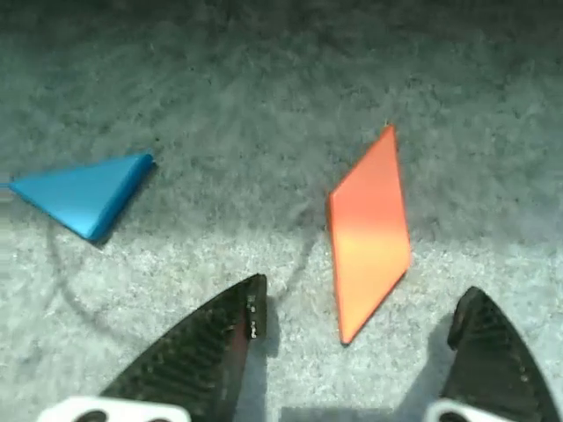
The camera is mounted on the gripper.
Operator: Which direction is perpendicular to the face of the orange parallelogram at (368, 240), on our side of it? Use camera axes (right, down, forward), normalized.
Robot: x=0.00, y=-0.17, z=-0.99
